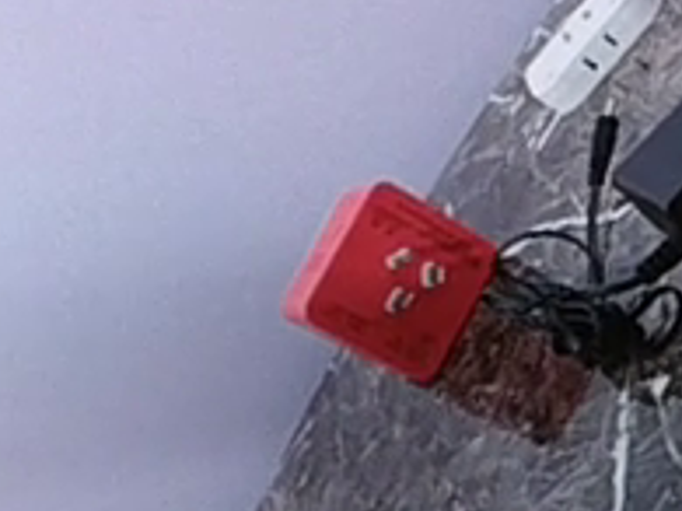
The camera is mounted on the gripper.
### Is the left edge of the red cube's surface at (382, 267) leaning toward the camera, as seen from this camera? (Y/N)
Y

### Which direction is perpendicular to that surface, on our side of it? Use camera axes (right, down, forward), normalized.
x=0.17, y=0.02, z=-0.99

